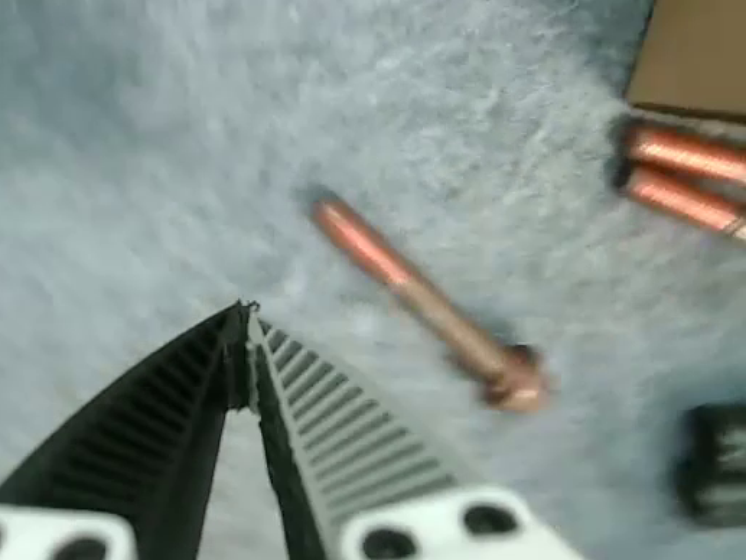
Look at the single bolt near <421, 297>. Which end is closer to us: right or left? Left
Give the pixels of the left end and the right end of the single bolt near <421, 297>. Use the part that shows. <316, 199> and <539, 406>
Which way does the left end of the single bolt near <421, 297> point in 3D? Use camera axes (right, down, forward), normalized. (-0.70, -0.65, -0.29)
